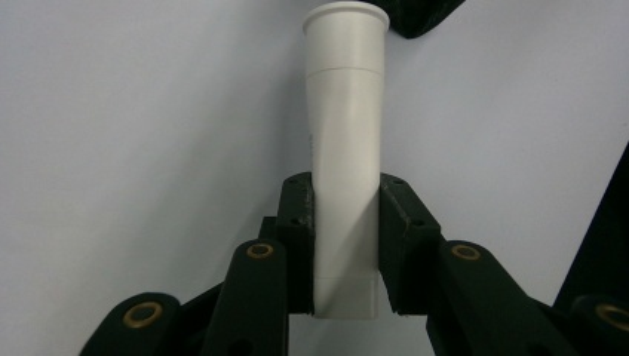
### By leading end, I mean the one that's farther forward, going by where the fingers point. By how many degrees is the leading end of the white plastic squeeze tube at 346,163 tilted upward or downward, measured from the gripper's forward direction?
74 degrees upward.

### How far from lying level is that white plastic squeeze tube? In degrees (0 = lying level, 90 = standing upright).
5 degrees.

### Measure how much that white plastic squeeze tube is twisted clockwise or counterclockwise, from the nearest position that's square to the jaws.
0 degrees.

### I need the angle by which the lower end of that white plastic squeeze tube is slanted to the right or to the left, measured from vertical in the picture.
0 degrees.

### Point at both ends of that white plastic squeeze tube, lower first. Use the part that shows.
345,318 and 346,1

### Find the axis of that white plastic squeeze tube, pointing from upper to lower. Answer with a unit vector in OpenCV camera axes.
[0.00, 1.00, 0.02]

